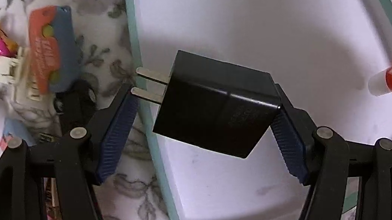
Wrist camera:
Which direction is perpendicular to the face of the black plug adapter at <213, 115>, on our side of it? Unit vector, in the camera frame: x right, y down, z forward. (-0.11, 0.54, -0.83)
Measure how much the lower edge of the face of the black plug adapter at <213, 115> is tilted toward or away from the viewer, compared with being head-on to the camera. away by 34 degrees
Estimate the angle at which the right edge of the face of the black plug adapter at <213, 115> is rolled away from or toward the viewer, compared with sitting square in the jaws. toward by 6 degrees
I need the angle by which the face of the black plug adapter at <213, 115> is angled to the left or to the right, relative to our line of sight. left by 3 degrees
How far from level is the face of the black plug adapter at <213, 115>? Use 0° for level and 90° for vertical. 37 degrees
